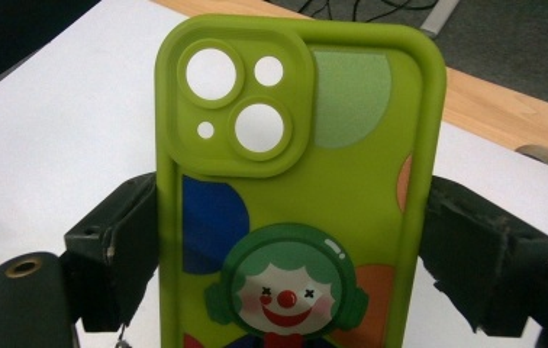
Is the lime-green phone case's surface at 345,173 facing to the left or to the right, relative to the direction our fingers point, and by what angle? 1 degree to the right.
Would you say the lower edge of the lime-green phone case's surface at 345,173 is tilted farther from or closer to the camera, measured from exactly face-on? Farther from the camera.
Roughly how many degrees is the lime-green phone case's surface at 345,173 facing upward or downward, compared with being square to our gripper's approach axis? 8 degrees upward.
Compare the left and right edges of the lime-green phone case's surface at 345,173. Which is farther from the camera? The right edge.
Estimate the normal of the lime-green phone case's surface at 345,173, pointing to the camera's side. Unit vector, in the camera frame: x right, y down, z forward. [0.08, 0.16, -0.98]
